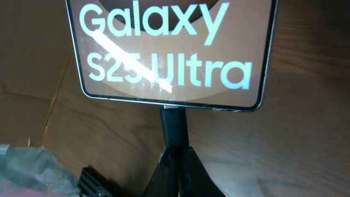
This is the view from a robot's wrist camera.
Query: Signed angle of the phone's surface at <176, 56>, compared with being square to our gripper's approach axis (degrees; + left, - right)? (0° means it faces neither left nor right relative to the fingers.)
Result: 14
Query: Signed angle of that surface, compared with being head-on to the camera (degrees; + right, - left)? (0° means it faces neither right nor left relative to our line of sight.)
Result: -13
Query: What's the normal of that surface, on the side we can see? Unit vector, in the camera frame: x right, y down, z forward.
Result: x=-0.23, y=0.34, z=-0.91
